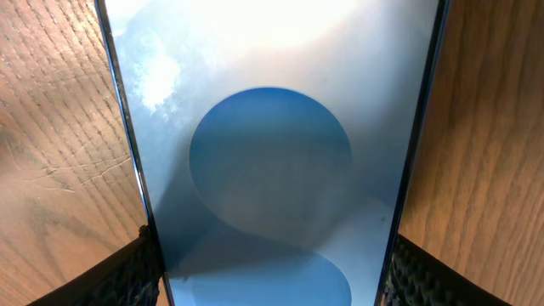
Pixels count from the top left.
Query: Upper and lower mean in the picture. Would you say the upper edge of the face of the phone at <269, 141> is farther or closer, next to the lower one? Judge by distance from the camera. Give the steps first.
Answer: Normal (right, down, forward): x=-0.01, y=0.35, z=-0.94
Result: closer
